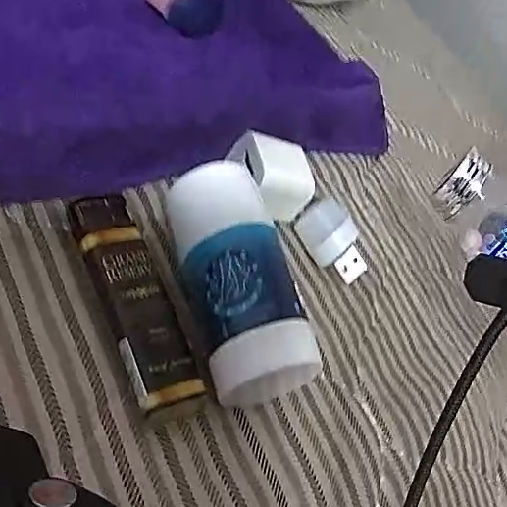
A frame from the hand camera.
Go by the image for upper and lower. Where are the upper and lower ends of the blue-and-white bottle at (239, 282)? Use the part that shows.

(197, 167) and (272, 400)

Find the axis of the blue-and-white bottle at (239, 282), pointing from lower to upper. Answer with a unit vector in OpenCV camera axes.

[-0.33, -0.84, 0.42]

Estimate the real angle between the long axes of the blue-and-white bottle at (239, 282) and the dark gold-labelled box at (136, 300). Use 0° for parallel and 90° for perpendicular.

10 degrees

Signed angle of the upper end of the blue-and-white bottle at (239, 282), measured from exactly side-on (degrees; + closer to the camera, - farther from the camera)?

-24

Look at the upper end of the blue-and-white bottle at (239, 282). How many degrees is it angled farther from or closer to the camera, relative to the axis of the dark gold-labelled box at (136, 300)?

farther by 6 degrees

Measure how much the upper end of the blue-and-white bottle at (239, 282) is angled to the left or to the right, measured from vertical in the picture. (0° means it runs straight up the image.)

left by 18 degrees

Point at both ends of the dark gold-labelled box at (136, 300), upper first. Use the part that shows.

(88, 193) and (179, 408)

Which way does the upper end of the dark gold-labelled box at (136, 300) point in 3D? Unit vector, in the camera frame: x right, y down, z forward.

[-0.47, -0.82, 0.32]

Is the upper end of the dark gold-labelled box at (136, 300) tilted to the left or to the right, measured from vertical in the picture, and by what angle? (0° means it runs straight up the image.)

left by 23 degrees

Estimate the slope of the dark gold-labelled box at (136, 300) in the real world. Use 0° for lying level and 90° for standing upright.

1 degree

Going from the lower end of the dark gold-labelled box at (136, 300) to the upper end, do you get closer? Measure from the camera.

no

